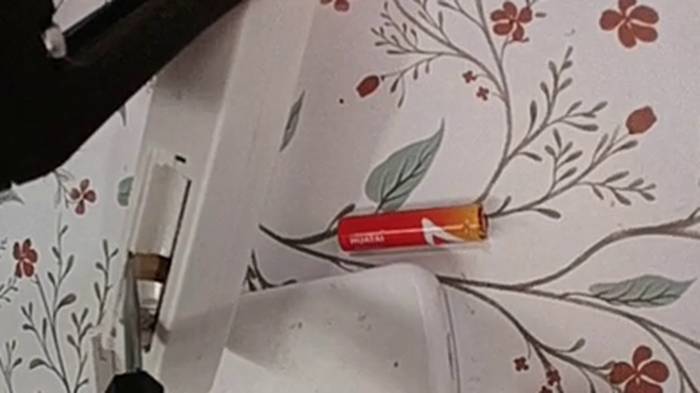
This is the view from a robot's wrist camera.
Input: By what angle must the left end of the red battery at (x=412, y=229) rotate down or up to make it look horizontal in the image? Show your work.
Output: Ends: left (x=337, y=238); right (x=486, y=222)
Result: Turn it 6° up.
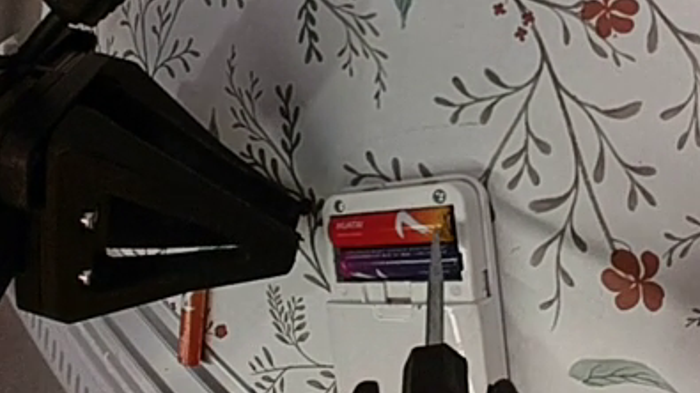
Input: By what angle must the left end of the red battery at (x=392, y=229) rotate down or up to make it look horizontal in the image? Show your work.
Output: Ends: left (x=329, y=236); right (x=454, y=220)
Result: Turn it 7° up.
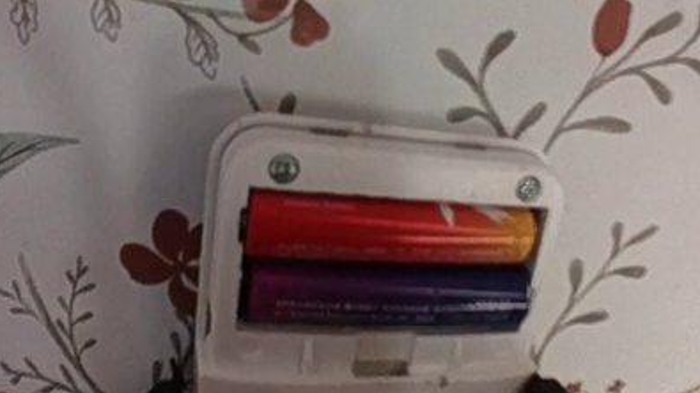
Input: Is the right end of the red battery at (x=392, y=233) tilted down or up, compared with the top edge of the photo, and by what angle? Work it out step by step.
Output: Ends: right (x=539, y=237); left (x=245, y=224)
Result: 3° down.
